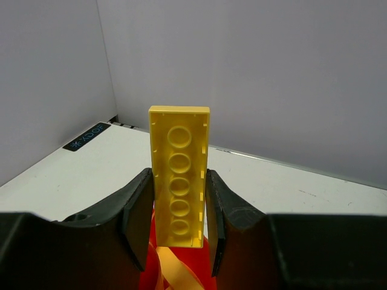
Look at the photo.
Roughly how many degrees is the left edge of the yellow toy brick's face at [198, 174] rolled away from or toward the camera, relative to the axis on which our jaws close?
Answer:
2° toward.
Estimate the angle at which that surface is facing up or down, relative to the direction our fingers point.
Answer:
26° up.
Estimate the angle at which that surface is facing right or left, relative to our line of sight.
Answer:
4° right.
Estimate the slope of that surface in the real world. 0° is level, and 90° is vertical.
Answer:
79°.
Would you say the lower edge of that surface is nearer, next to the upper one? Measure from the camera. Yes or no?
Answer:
No.
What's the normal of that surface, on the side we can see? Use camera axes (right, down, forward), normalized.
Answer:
(0.03, 0.41, -0.91)
